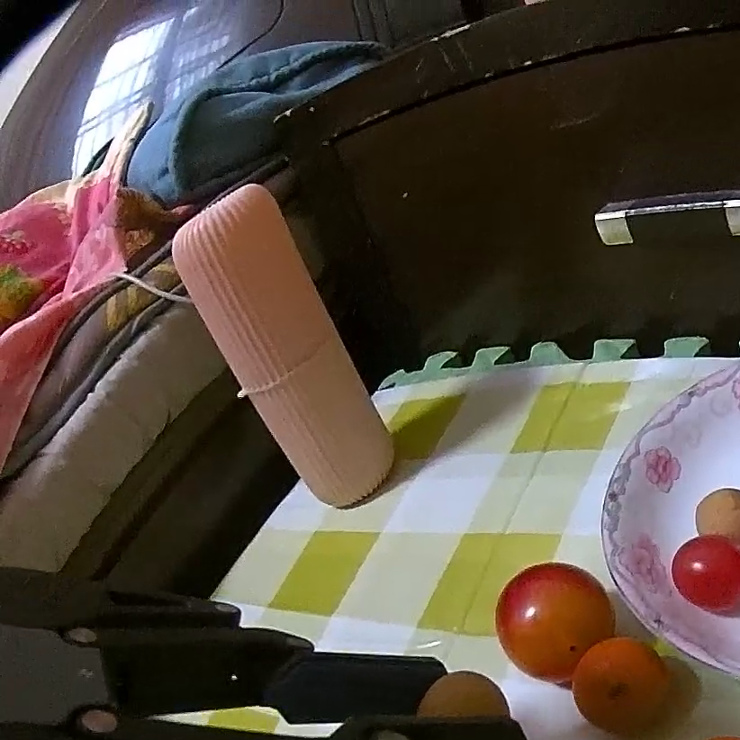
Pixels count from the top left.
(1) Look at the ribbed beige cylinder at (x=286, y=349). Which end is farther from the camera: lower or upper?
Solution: Lower
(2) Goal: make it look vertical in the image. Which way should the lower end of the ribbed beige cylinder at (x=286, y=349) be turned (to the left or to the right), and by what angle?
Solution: Turn it left by 29 degrees
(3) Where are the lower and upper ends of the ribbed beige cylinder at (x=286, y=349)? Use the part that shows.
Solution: (x=372, y=492) and (x=212, y=204)
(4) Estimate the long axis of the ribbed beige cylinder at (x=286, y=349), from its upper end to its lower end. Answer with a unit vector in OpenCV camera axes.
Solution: (0.45, 0.80, 0.39)
